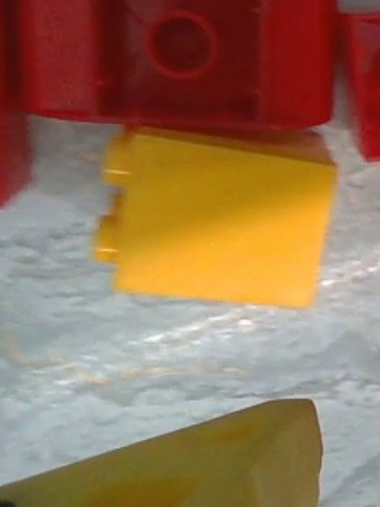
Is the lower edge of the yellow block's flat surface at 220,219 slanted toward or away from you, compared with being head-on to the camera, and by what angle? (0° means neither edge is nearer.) Away by 18°
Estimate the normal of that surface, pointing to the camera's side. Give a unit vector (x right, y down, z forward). x=-0.08, y=0.35, z=-0.93
